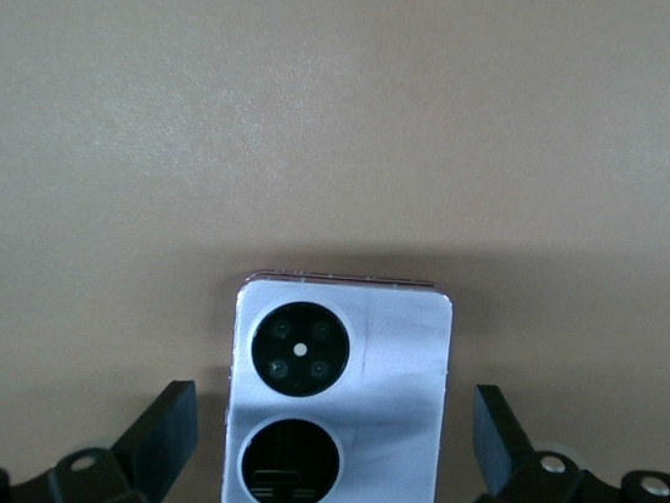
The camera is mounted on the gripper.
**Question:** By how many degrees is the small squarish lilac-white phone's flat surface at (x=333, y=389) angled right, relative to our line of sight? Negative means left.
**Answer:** 3

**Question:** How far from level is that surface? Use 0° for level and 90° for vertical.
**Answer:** 2 degrees

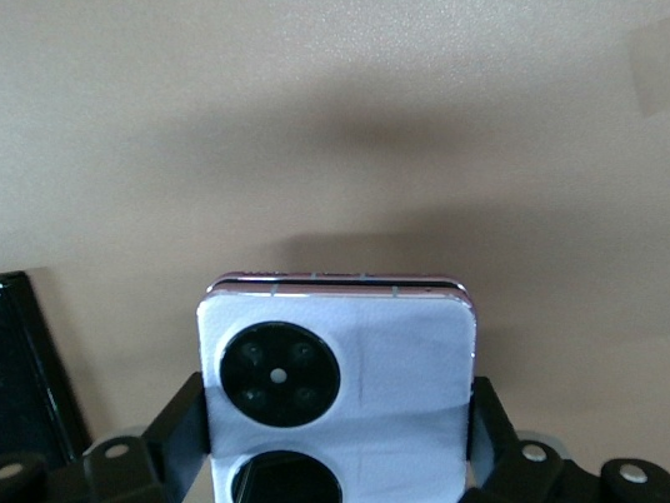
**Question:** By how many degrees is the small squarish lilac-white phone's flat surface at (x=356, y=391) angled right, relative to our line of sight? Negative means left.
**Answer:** -2

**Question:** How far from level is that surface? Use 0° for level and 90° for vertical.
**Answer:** 4 degrees

